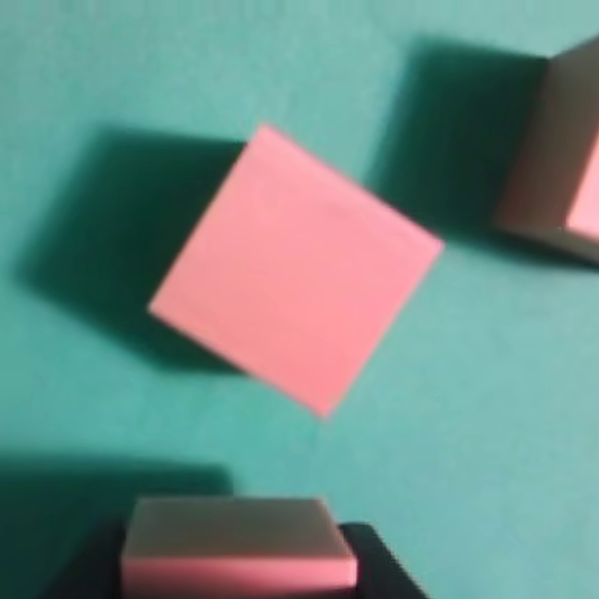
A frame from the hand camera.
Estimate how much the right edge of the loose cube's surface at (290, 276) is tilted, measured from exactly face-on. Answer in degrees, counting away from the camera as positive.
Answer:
5
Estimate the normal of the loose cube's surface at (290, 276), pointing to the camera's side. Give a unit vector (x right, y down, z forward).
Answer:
(0.10, 0.07, -0.99)
